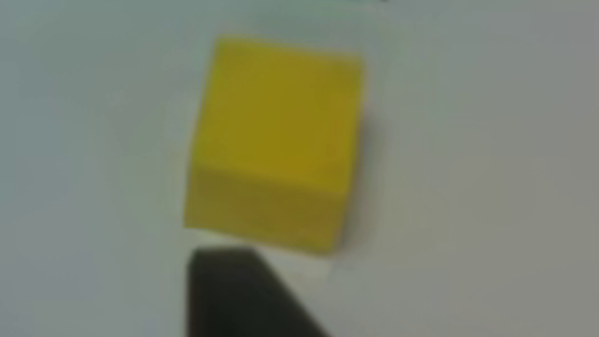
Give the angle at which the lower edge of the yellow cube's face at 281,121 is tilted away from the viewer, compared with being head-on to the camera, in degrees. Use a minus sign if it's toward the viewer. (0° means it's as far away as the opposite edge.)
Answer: -29
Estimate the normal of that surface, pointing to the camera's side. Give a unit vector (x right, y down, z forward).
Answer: x=0.12, y=-0.45, z=-0.89
